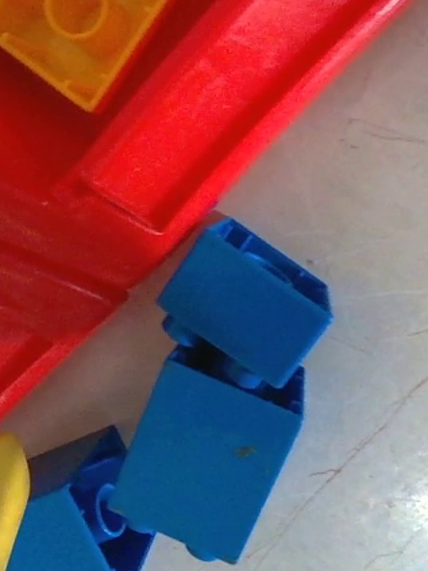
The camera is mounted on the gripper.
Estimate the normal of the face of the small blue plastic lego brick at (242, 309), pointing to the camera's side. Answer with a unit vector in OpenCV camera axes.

(-0.17, 0.18, -0.97)

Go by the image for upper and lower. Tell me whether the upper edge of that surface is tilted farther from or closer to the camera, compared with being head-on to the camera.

closer

